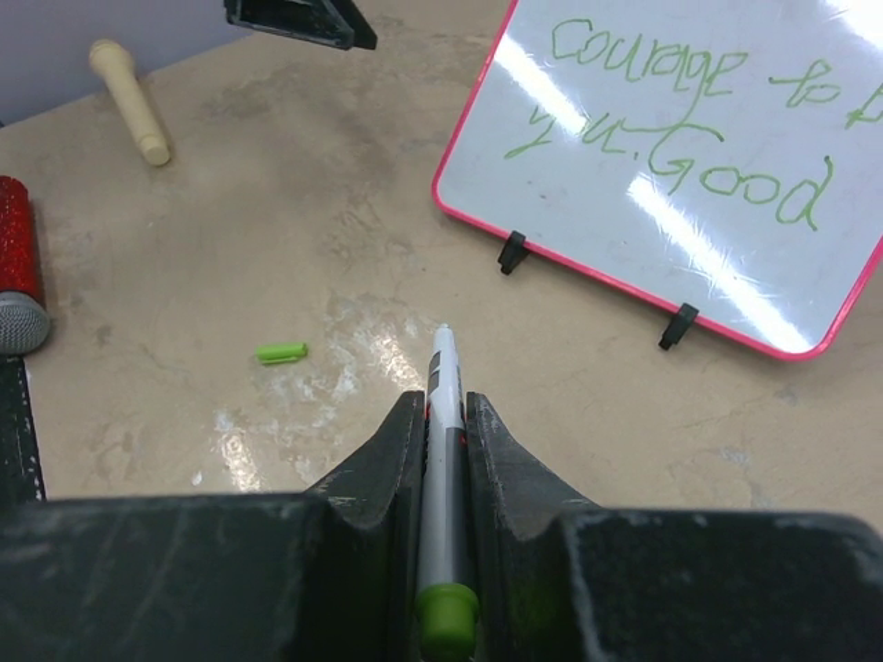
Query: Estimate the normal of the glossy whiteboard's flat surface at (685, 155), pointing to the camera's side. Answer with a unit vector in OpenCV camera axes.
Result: (-0.42, -0.05, -0.91)
